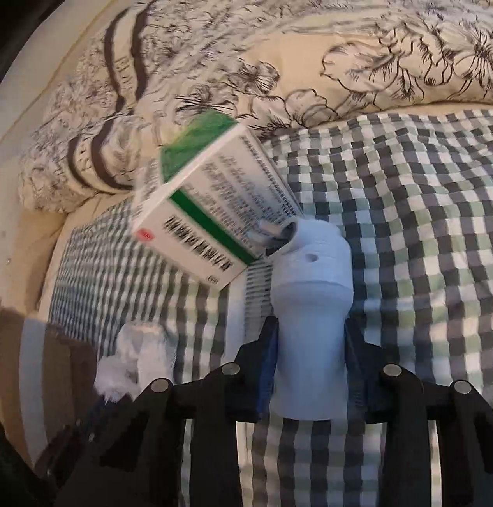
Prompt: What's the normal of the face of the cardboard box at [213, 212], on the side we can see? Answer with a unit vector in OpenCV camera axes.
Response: x=0.36, y=0.61, z=-0.71

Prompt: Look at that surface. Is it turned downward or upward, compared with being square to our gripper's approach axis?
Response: downward

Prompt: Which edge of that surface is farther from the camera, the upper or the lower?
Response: the lower edge

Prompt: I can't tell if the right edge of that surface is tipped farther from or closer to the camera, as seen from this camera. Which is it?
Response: farther from the camera

